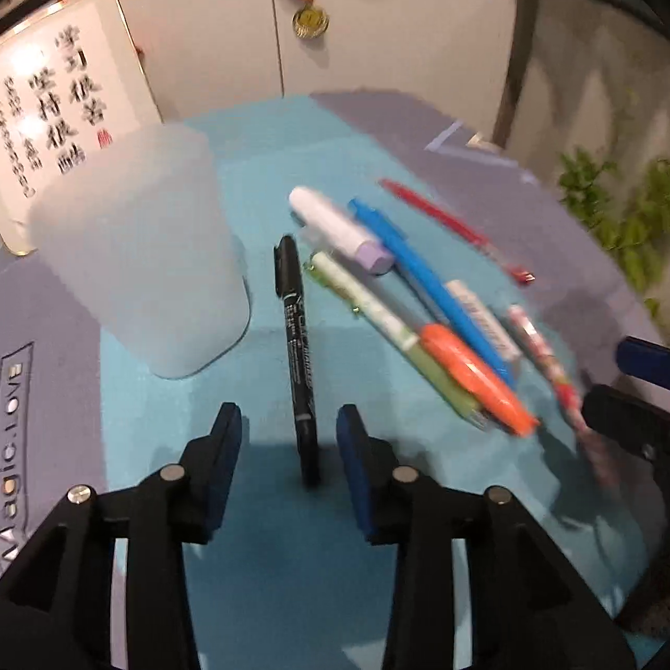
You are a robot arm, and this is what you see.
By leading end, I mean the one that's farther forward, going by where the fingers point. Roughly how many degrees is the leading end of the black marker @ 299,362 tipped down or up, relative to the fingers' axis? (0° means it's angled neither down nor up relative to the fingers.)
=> 43° up
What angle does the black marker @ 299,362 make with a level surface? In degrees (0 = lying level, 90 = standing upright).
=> 0°
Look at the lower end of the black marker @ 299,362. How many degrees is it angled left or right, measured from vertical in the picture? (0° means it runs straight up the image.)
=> 7° right
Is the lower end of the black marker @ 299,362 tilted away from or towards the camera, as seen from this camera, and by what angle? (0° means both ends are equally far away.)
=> 31° towards
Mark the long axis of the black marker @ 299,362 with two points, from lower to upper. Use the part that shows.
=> 313,488 and 284,235
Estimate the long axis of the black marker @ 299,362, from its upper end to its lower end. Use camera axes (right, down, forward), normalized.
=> x=0.16, y=0.85, z=-0.50
